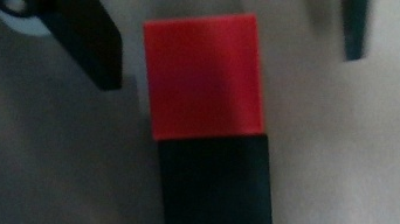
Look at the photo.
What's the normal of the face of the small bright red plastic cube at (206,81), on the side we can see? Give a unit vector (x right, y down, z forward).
[-0.18, -0.15, -0.97]
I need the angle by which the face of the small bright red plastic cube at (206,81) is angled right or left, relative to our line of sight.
left by 10 degrees
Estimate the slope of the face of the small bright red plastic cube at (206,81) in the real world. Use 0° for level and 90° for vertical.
4 degrees
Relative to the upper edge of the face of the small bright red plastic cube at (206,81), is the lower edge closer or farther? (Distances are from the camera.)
closer
